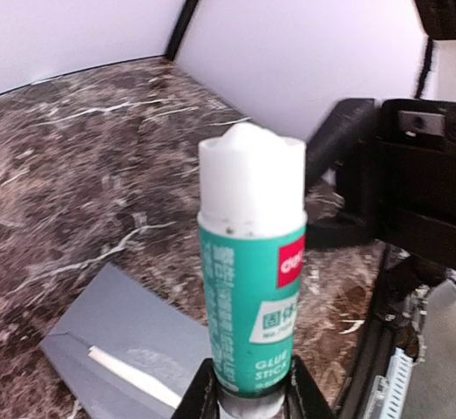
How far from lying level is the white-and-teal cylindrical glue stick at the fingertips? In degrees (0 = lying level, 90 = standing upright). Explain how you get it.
Ends: lower 252,418; upper 251,123
Axis, upper to lower (right, down, forward): x=0.03, y=0.94, z=0.33
Up: x=0.38, y=-0.61, z=-0.69
Result: 52°

